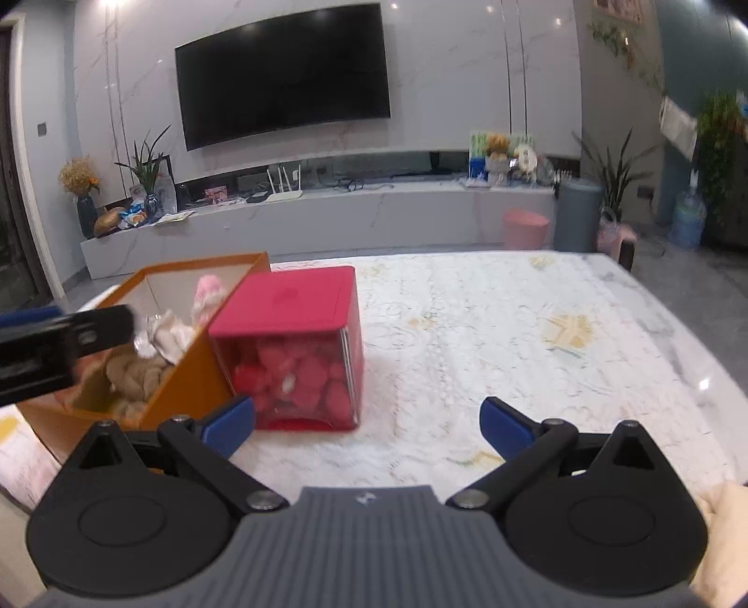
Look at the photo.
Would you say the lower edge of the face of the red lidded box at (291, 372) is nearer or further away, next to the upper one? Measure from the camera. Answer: further away
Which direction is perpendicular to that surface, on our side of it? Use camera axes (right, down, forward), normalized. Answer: x=-0.01, y=0.45, z=-0.89
